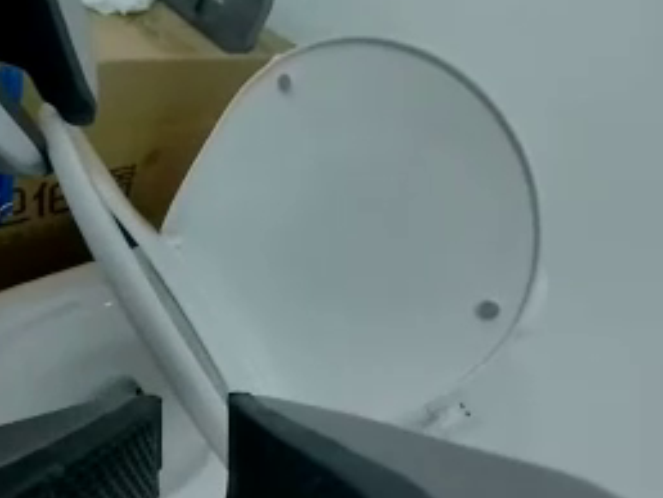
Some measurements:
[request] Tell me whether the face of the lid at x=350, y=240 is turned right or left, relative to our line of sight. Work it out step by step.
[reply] Normal (right, down, forward): [-0.49, 0.24, -0.84]
Result: Left
